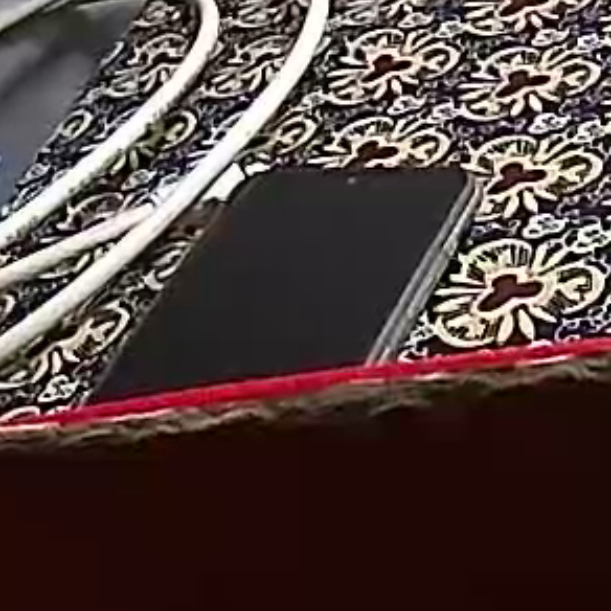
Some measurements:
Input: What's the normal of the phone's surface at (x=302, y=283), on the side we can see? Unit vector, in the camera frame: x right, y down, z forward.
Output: (-0.32, -0.76, -0.56)
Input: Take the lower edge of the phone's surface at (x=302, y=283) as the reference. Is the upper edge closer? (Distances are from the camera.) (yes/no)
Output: No.
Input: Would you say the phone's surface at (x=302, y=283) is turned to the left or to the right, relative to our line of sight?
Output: To the left.
